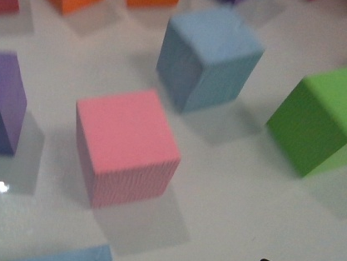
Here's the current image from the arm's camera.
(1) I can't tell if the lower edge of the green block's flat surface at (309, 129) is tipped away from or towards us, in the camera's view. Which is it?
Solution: Away.
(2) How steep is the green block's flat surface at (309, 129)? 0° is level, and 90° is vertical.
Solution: 89°.
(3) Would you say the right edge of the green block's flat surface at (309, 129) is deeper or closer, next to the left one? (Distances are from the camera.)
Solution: Closer.
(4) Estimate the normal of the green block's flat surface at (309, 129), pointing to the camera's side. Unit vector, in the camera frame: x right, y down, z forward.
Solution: [-0.89, 0.21, -0.41]
